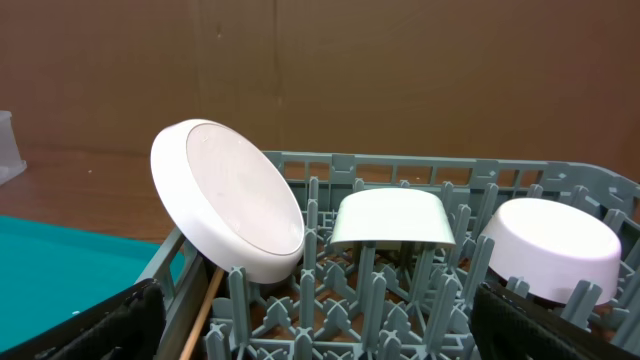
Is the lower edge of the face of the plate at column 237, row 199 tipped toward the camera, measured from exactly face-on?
Yes.
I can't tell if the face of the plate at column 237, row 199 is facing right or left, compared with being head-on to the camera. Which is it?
Right.
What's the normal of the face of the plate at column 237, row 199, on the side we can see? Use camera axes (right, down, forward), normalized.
[0.77, -0.56, -0.31]
